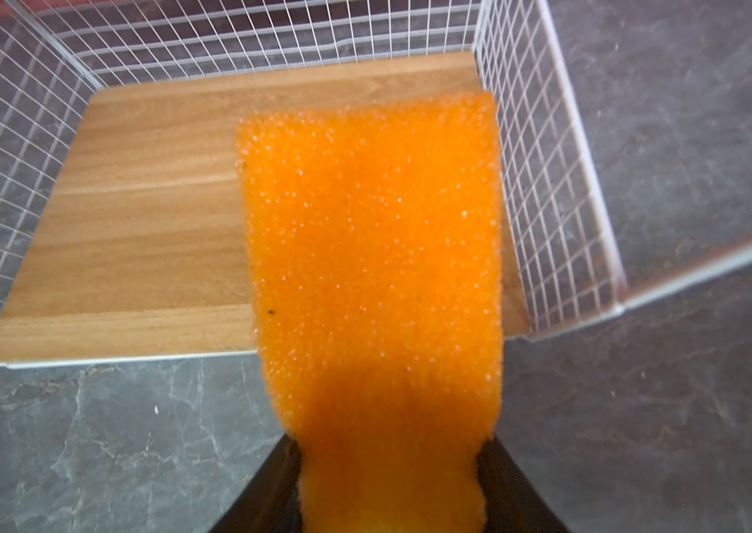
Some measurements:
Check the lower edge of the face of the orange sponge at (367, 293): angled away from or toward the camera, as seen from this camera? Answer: away from the camera
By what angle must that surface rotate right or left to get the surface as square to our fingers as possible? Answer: turn it right by 2°
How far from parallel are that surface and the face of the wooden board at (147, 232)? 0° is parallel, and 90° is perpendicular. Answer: 26°
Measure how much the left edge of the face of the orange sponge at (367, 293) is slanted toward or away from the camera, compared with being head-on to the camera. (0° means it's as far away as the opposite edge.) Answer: away from the camera by 5°
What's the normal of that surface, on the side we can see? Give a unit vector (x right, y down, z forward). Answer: [-0.05, 0.10, -0.99]
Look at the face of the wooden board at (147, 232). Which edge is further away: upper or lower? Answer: the upper edge
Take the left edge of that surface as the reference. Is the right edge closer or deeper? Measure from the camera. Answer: closer
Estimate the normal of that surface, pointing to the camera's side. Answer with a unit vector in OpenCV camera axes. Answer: [-0.09, -0.34, -0.94]
